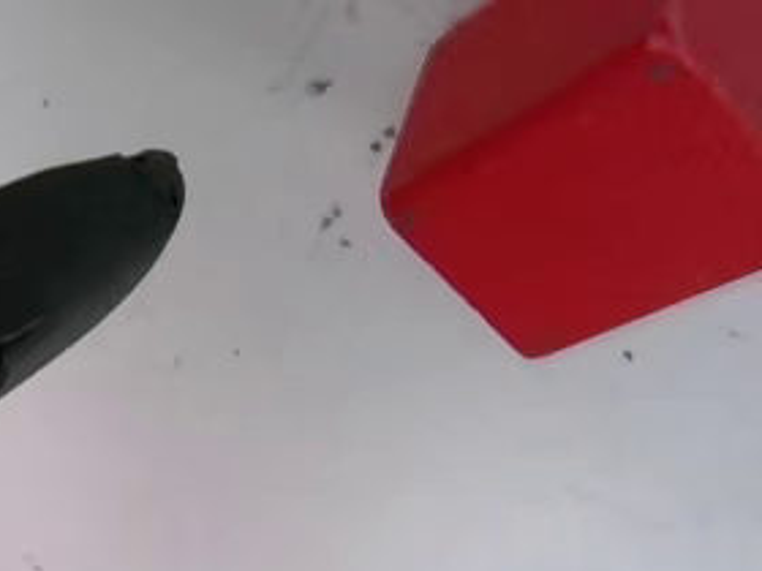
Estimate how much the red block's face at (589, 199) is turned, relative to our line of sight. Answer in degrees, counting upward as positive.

-36

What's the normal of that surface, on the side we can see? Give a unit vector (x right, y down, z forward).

(-0.21, 0.63, -0.75)

